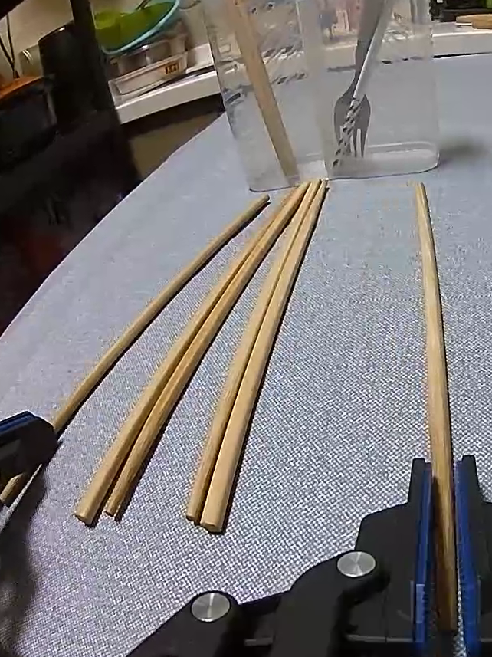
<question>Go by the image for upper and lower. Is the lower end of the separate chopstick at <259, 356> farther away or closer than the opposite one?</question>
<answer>Closer.</answer>
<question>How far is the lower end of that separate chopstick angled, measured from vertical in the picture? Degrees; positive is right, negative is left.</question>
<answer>-18</answer>
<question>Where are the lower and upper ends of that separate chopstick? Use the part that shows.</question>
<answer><210, 531> and <325, 186></answer>
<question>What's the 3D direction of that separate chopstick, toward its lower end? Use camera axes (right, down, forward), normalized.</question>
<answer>[-0.27, 0.65, -0.71]</answer>
